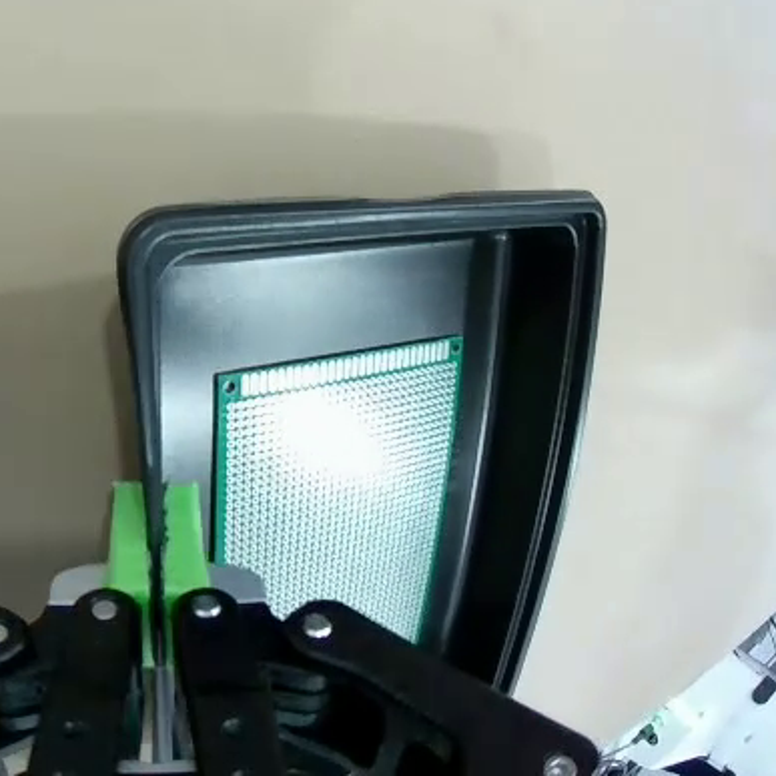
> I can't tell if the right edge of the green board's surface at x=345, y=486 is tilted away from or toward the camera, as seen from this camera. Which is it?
away from the camera
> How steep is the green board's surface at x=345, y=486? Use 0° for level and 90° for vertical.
1 deg
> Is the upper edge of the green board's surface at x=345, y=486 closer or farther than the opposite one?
closer
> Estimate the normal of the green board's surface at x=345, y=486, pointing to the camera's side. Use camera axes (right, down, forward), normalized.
x=0.57, y=0.35, z=-0.74
